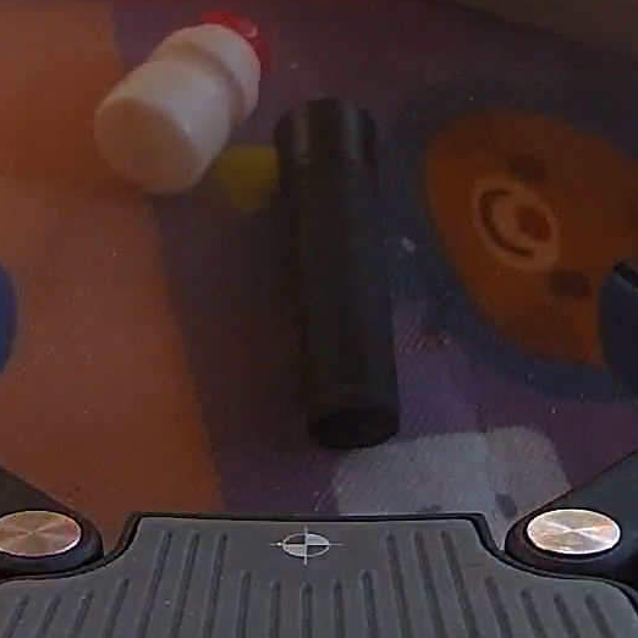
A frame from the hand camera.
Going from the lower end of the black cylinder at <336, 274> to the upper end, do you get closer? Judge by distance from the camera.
No

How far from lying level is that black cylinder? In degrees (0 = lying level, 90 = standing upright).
3 degrees

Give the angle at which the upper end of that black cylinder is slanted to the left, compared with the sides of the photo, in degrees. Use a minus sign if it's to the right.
7

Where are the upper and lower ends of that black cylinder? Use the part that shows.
<315, 100> and <357, 447>

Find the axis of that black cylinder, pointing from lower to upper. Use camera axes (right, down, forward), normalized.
[-0.09, -0.86, 0.50]

